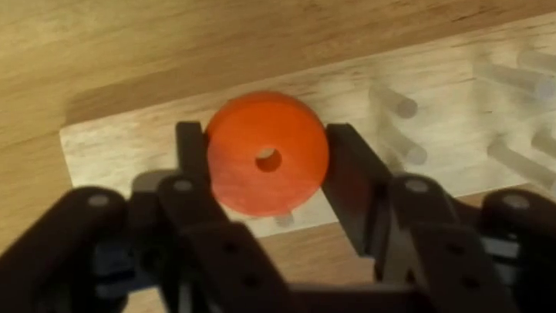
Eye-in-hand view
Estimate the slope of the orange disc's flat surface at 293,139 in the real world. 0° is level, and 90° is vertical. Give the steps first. Normal (right, down, forward): [0.15, 0.13, -0.98]
Up: [0.13, 0.27, -0.96]
Result: 8 deg
